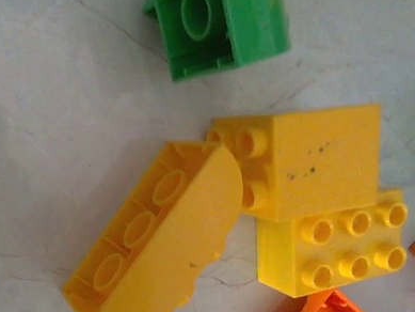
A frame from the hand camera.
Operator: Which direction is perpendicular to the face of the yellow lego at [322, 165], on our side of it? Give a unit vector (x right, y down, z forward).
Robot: (0.53, 0.06, -0.84)
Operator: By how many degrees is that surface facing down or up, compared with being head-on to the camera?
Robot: Down by 7°
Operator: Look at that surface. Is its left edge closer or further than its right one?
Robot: Closer
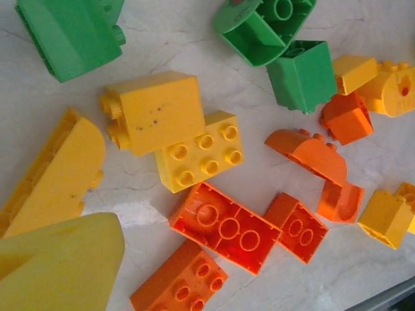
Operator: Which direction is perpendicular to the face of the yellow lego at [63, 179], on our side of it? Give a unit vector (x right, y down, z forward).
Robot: (0.44, 0.26, -0.86)
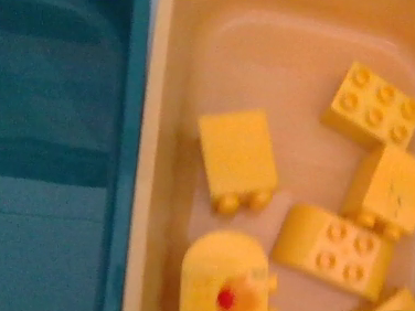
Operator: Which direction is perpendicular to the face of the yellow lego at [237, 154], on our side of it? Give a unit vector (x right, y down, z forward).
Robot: (0.03, -0.27, -0.96)
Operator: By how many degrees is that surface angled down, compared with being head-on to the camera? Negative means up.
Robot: -16
